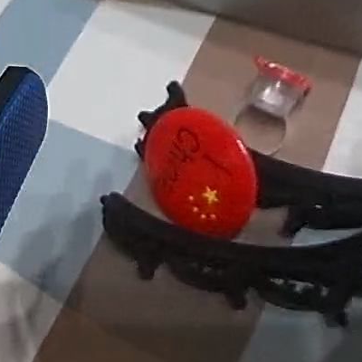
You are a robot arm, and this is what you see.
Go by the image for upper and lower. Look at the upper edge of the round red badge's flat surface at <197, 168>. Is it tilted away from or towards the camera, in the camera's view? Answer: Towards.
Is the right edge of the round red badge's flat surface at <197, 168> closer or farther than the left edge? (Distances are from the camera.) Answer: Closer.
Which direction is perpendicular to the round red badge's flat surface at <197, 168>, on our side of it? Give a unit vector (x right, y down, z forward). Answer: (-0.67, 0.20, -0.72)
